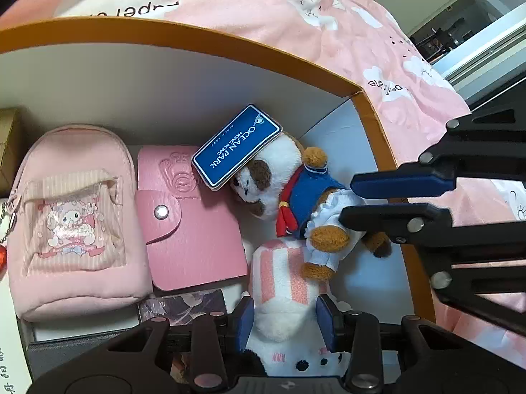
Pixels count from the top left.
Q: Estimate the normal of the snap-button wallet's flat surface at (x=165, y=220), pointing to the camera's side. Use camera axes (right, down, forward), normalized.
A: [0.57, -0.39, -0.72]
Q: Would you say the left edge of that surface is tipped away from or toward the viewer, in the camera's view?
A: toward the viewer
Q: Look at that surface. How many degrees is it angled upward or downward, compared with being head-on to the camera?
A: 20° upward
